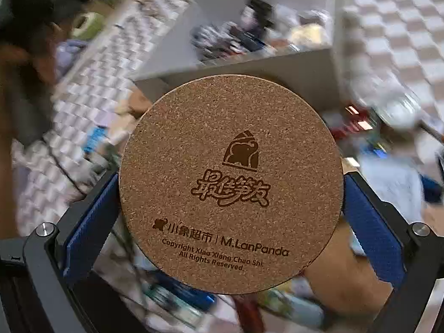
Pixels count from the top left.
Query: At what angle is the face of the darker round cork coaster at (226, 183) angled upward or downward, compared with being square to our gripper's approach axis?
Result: 30° up
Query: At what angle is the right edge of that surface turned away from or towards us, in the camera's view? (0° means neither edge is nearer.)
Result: 1° towards
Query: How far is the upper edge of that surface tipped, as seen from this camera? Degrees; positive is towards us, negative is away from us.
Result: 3
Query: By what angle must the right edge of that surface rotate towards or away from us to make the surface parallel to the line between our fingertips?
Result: 0°
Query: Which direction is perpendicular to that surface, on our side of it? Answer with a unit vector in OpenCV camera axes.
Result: (-0.03, 0.00, -1.00)
